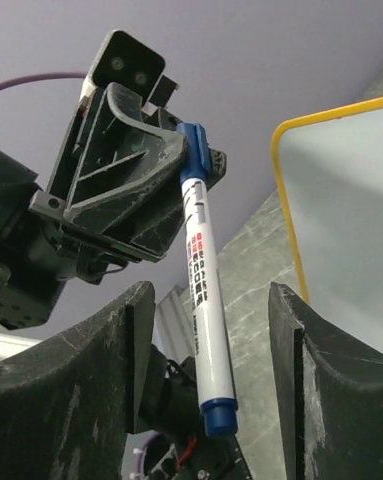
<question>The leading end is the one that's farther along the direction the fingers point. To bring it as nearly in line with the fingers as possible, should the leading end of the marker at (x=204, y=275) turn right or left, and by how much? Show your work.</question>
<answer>Ends: upper (x=189, y=122); lower (x=220, y=436)
Axis, lower to upper (right, down, forward): (-0.06, -0.73, 0.68)
Fingers: (0.06, -0.77, 0.64)
Result: Turn it 7 degrees right.</answer>
